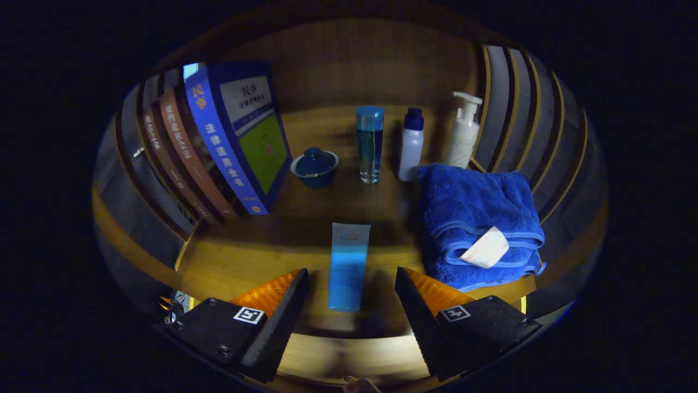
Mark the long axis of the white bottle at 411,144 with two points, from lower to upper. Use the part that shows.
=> 406,181 and 414,107
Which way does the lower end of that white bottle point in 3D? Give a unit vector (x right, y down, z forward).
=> [0.06, 0.80, 0.60]
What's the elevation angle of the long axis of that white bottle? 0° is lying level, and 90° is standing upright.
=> 82 deg
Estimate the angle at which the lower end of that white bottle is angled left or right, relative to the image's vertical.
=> left by 6 deg
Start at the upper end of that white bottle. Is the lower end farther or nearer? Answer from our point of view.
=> farther
